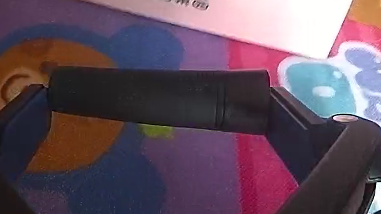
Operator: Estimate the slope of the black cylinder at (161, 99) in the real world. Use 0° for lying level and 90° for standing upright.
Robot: 8 degrees
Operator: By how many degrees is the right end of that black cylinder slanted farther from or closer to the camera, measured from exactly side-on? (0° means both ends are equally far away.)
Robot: 6 degrees closer
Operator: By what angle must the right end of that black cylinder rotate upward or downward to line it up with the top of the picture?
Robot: turn it 4 degrees up
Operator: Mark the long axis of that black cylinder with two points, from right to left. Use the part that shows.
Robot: (277, 105) and (46, 89)
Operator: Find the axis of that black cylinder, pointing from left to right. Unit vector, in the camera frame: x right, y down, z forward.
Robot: (1.00, 0.06, -0.04)
